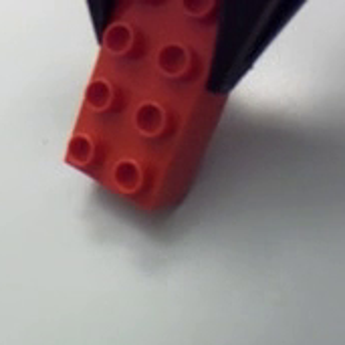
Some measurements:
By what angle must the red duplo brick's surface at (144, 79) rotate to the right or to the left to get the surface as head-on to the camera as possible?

Turn it right by 29°

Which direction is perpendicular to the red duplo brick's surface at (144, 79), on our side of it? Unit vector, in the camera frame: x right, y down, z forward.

[-0.43, 0.12, -0.90]

